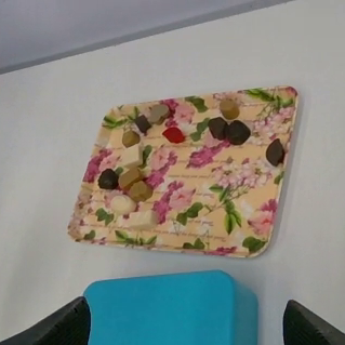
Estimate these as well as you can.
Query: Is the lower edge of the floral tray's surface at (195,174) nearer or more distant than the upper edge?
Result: Nearer
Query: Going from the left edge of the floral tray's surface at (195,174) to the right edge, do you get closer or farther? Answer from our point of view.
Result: Closer
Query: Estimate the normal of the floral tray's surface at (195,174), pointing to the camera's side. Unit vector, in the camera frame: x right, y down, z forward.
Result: (-0.50, -0.47, -0.73)
